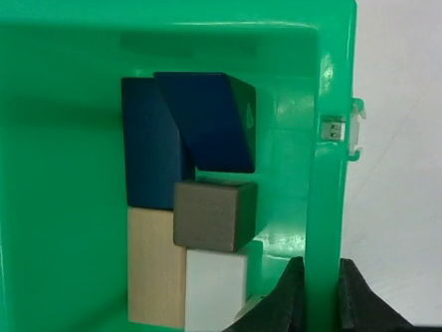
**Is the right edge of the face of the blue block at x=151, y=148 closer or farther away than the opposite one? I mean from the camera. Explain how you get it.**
Normal (right, down, forward): (-0.22, 0.14, -0.96)
Result: Closer.

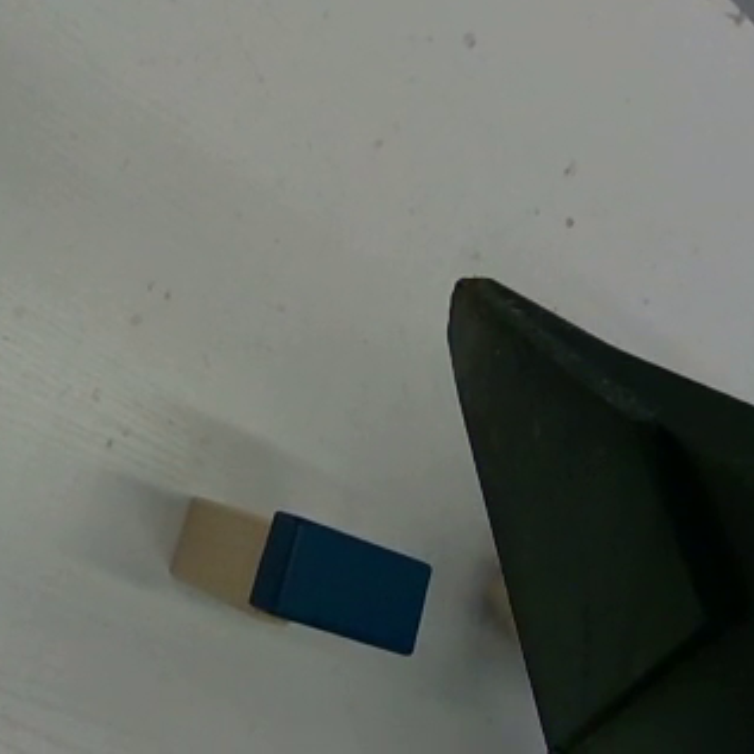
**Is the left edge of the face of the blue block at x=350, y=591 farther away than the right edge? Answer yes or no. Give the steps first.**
Normal (right, down, forward): (0.66, 0.13, -0.74)
Result: No.

